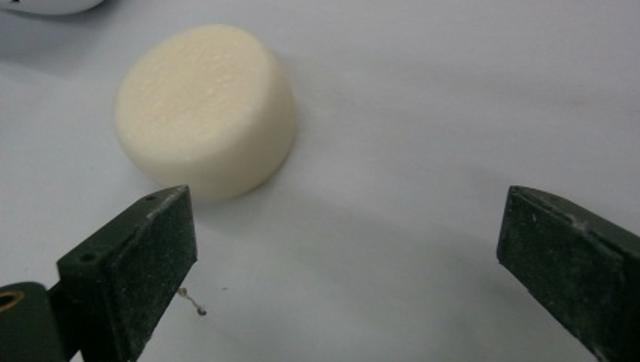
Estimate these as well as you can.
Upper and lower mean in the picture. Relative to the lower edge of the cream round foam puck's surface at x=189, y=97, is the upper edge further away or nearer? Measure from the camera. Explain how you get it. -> Normal (right, down, forward): x=-0.16, y=-0.36, z=-0.92
Result: Further away.
